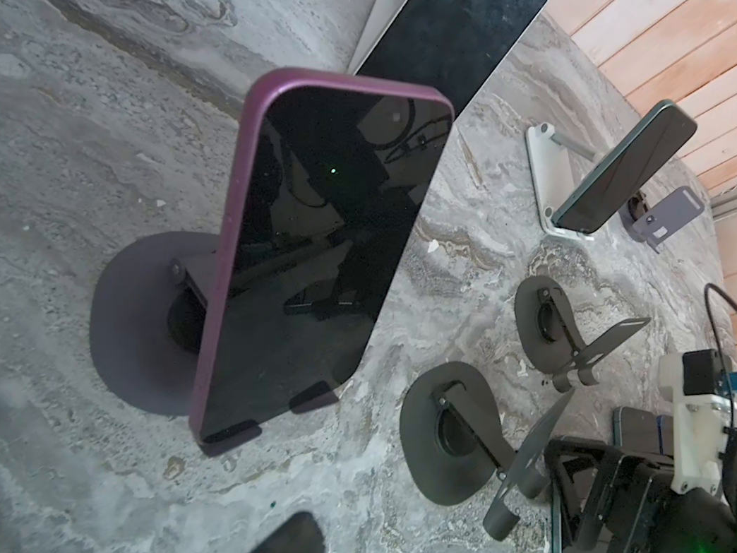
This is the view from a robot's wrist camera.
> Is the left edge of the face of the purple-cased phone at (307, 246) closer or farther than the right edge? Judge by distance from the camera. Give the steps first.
Normal (right, down, forward): [0.56, 0.64, -0.53]
Result: closer
